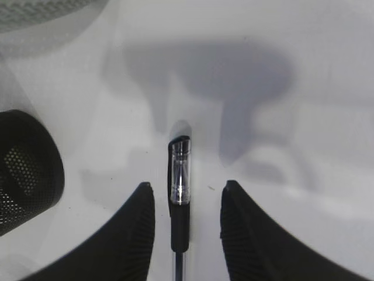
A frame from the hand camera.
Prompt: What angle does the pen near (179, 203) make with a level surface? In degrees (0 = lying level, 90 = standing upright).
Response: 0°

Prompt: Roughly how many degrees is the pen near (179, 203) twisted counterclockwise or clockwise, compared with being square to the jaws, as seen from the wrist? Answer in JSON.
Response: {"direction": "none", "degrees": 0}

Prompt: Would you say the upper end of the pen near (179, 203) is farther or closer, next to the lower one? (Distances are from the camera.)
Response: closer

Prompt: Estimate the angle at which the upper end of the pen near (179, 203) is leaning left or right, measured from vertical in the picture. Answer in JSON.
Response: {"direction": "none", "degrees": 0}

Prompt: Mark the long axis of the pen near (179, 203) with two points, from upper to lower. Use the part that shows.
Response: (179, 136) and (180, 280)

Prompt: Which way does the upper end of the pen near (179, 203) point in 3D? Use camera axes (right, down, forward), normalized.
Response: (0.00, -0.94, -0.35)

